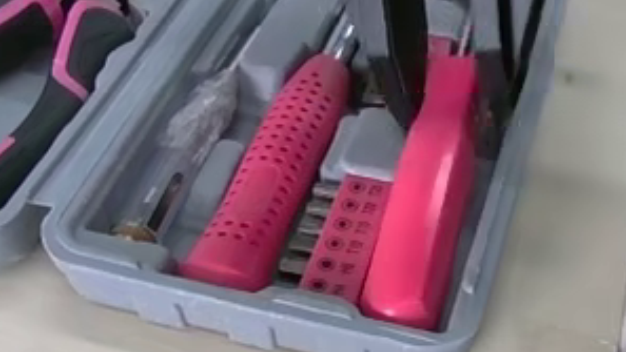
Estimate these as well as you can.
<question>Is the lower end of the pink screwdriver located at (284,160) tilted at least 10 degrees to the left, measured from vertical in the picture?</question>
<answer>Yes</answer>
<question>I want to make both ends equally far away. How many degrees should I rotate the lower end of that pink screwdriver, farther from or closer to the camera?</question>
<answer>Turn it 47 degrees farther from the camera</answer>
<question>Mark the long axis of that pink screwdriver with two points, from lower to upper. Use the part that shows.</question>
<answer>(216,292) and (356,23)</answer>
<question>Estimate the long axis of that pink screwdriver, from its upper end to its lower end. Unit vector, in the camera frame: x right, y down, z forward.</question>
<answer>x=-0.32, y=0.63, z=-0.71</answer>
